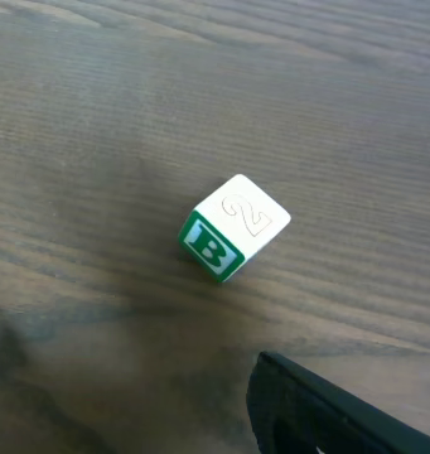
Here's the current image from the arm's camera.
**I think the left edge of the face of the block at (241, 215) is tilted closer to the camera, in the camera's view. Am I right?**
yes

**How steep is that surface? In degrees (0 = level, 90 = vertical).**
2 deg

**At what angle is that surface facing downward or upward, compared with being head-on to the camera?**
29 deg up

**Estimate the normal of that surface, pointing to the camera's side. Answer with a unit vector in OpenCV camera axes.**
[0.33, -0.43, -0.84]

